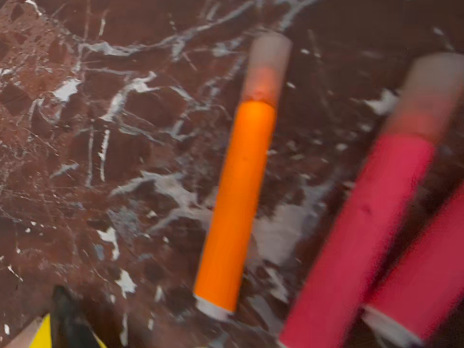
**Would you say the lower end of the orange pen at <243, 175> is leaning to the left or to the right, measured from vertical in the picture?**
to the left

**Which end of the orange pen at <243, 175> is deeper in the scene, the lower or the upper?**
the upper end

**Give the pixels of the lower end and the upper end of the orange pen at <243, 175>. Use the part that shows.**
<211, 317> and <274, 32>

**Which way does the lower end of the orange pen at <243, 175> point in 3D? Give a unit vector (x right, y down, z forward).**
(-0.22, 0.95, -0.21)

